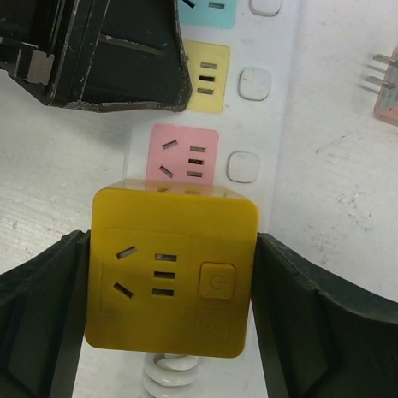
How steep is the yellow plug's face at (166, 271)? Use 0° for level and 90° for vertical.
1 deg

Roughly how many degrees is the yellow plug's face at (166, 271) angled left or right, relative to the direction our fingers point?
1 deg right

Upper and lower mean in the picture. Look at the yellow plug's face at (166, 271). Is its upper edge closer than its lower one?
Yes

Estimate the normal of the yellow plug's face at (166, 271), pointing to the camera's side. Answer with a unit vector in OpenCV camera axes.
x=0.08, y=0.10, z=-0.99

